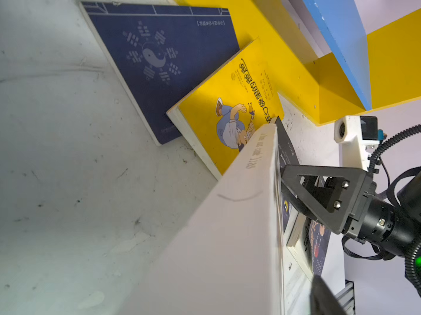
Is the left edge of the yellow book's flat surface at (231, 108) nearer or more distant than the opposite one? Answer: nearer
